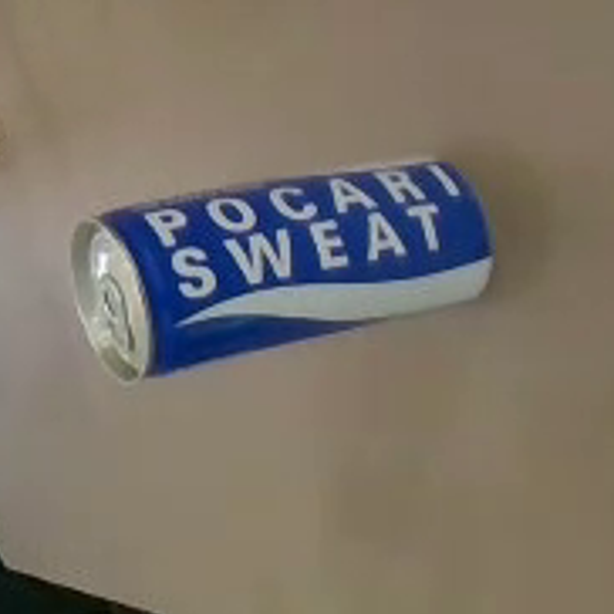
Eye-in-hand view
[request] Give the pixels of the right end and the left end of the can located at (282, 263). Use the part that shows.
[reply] (487, 227) and (78, 309)
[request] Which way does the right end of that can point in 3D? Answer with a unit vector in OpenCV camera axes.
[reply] [0.84, -0.20, 0.50]
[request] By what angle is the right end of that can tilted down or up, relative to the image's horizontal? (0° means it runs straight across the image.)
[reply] 11 deg up
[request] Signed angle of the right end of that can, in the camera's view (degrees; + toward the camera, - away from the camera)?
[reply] -30
